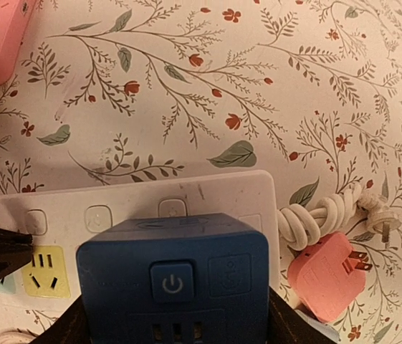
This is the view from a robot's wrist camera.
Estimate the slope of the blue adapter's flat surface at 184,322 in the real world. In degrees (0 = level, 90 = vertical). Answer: 4 deg.
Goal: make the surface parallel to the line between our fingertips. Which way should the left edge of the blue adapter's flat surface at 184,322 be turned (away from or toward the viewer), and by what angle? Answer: Turn it 2 deg toward the viewer.
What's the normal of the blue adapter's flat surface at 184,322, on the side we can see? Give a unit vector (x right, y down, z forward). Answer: [0.06, -0.12, -0.99]
